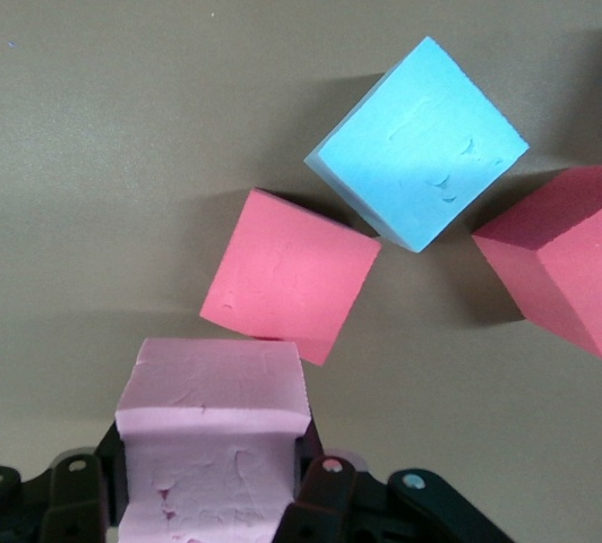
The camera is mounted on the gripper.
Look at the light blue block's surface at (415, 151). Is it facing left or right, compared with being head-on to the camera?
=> right
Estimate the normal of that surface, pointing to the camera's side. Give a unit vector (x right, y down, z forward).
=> [0.08, 0.20, -0.98]
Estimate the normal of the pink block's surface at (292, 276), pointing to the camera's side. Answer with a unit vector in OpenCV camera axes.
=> [0.09, 0.20, -0.98]
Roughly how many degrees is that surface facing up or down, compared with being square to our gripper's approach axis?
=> down by 7°
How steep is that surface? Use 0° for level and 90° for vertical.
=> 0°
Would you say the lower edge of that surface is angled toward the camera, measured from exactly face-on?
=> no
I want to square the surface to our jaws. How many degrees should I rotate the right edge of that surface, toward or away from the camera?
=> turn it away from the camera by 2°
